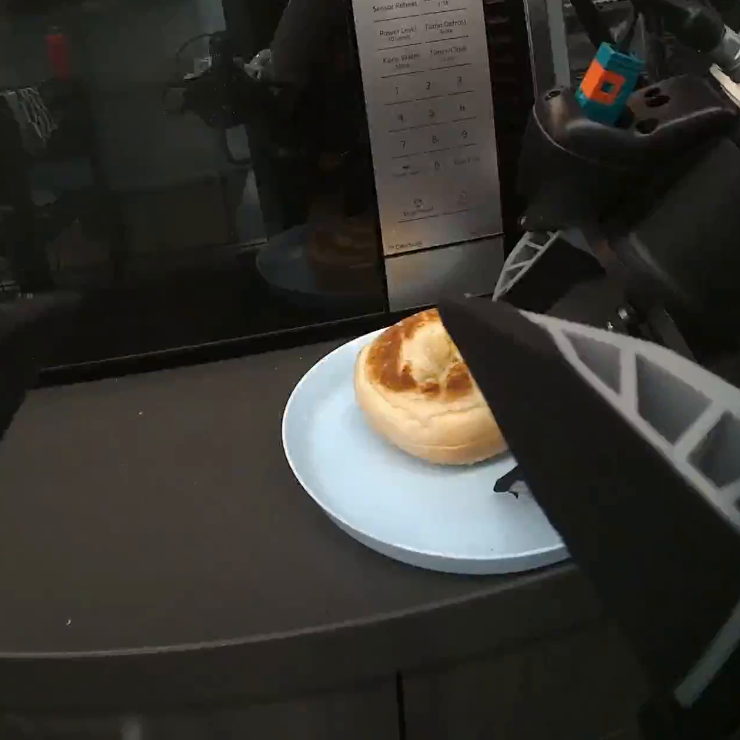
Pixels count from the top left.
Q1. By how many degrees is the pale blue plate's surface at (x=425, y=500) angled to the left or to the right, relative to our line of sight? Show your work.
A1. Normal (right, down, forward): [-0.07, -0.83, -0.55]
Result: Left by 1°

